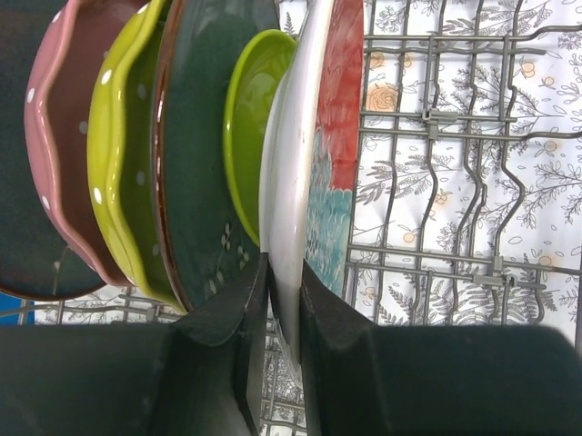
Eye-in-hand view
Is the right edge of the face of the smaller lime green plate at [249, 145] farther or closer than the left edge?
Farther.
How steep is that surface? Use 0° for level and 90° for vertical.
77 degrees.
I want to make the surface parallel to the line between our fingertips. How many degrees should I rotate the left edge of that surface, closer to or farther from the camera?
Turn it 67 degrees farther from the camera.
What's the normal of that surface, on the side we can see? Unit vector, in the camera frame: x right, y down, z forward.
[0.92, 0.02, -0.38]
